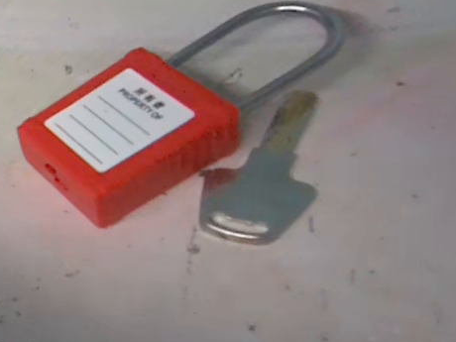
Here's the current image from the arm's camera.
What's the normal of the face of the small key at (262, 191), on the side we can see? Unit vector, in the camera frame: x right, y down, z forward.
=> (0.00, -0.56, -0.83)
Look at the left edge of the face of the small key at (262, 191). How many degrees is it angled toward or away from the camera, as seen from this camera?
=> 2 degrees toward
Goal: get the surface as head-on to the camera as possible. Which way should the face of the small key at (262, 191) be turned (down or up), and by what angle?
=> turn it 33 degrees down
